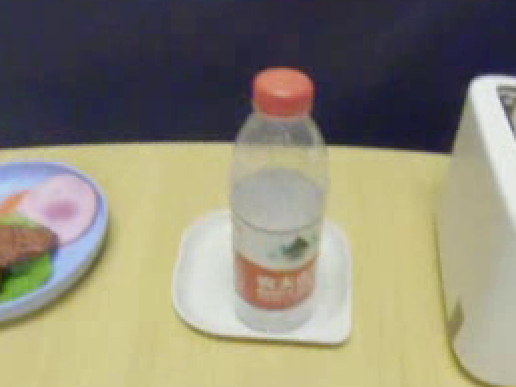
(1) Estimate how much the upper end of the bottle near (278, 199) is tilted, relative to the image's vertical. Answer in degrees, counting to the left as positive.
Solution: -2
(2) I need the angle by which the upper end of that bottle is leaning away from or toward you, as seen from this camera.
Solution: Toward by 40 degrees.
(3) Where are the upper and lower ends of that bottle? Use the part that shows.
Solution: (282, 68) and (273, 332)
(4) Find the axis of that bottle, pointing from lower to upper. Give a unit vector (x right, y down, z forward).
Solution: [0.00, -0.80, -0.60]
